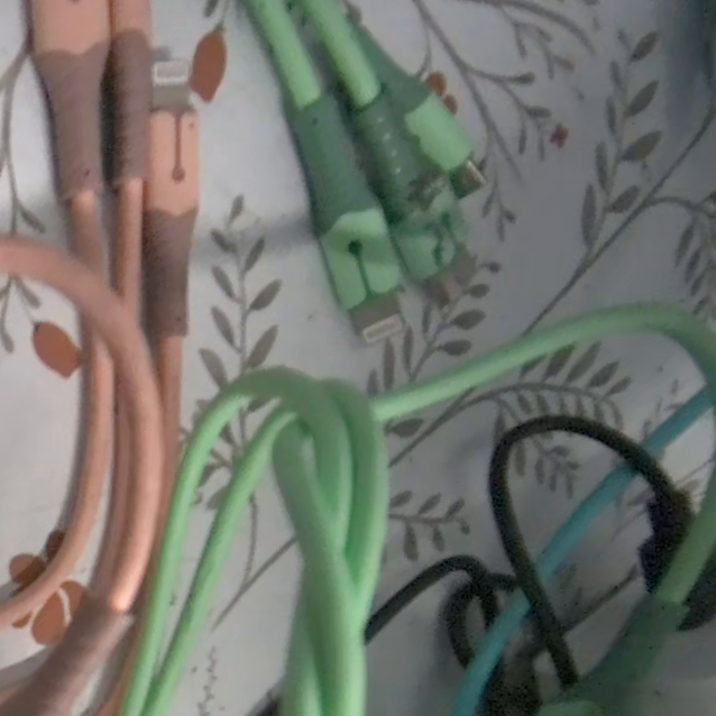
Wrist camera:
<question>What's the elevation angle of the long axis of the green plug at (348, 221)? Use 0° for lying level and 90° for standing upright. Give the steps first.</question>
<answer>Ends: upper (310, 94); lower (383, 340)
Axis, lower to upper (right, down, forward): x=-0.34, y=-0.91, z=-0.23
Up: x=0.75, y=-0.12, z=-0.65
Result: 0°</answer>
